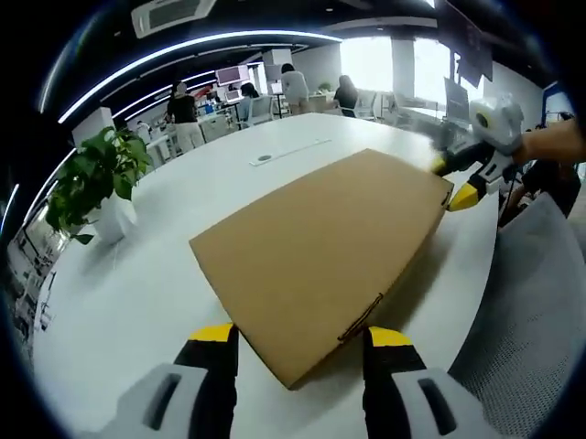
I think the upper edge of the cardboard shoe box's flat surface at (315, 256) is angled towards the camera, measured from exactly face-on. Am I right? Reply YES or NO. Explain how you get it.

Normal (right, down, forward): (-0.11, -0.75, -0.65)
Result: NO

